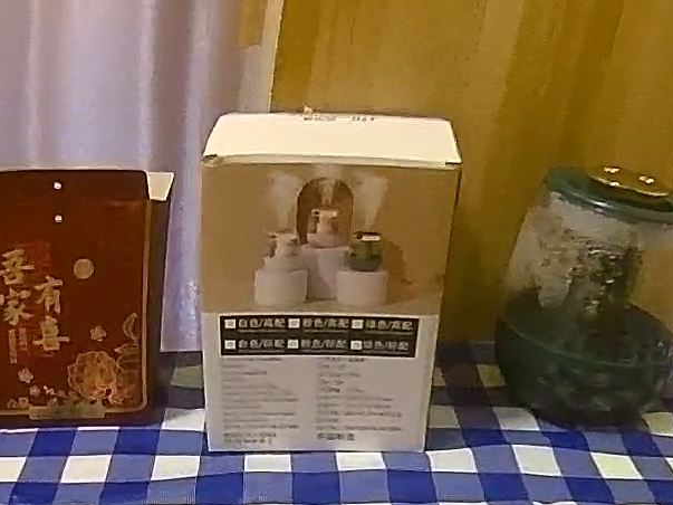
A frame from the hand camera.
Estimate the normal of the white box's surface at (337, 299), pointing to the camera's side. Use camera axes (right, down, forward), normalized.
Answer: x=-0.01, y=0.34, z=-0.94
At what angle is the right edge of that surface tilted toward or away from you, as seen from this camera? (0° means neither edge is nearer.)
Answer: 0°
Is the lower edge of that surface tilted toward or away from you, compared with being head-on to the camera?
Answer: away
